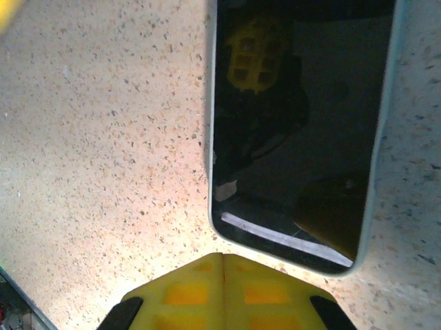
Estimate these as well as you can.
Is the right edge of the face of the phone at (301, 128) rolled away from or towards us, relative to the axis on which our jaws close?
Towards us
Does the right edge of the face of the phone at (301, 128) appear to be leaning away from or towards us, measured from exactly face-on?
Towards us
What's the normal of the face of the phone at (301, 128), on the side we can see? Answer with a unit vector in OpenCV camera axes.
(-0.59, 0.14, -0.80)
